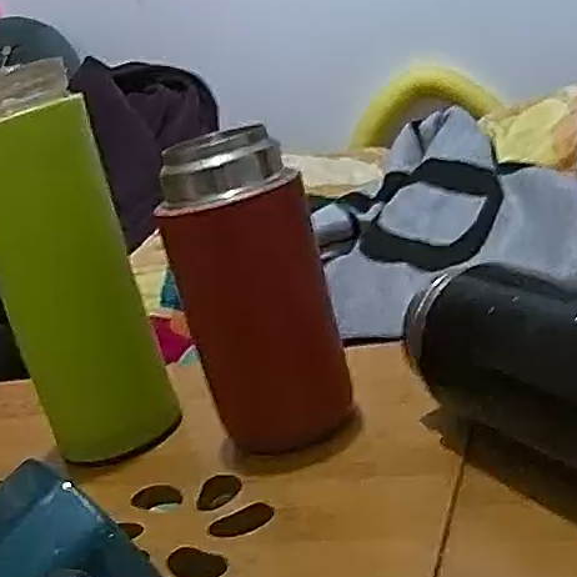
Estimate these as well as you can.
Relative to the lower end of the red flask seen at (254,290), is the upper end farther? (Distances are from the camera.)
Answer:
No.
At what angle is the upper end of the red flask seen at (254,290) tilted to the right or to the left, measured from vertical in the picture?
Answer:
15 degrees to the left.
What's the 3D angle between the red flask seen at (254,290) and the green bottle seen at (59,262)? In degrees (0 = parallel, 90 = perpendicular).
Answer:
1 degree.
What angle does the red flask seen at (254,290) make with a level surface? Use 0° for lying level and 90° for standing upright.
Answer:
87 degrees.
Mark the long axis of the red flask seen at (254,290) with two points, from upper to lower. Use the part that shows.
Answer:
(214,133) and (299,447)
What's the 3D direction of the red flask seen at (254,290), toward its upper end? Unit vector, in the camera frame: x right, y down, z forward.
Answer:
x=-0.24, y=-0.93, z=-0.29
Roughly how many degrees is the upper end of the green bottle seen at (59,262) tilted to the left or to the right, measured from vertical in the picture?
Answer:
18 degrees to the left.
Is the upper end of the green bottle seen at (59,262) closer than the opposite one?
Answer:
Yes.
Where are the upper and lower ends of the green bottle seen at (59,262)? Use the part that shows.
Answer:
(3,66) and (130,454)
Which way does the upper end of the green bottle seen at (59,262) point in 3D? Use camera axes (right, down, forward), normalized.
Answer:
x=-0.25, y=-0.92, z=-0.29
